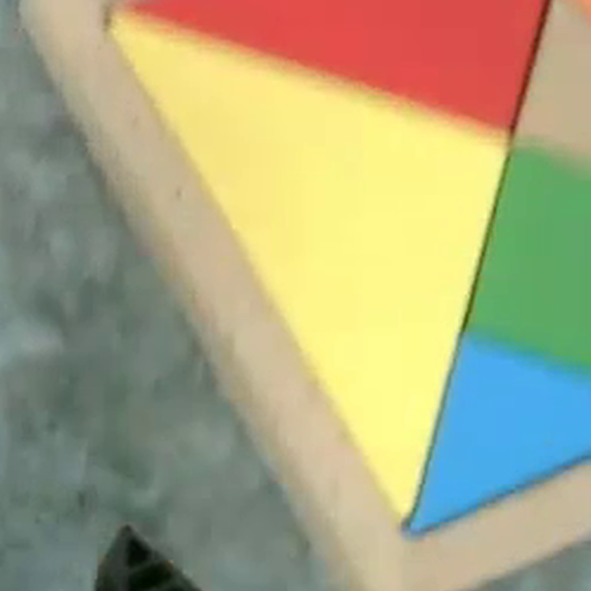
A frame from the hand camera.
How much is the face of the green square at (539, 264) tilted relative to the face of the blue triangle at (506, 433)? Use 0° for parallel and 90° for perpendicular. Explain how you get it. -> Normal (right, down, forward): (0.37, -0.29, -0.88)
Other normal: (0.41, -0.24, -0.88)
Result: 4°
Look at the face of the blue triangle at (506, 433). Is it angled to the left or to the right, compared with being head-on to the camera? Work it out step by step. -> Normal (right, down, forward): (0.41, -0.24, -0.88)
Result: right
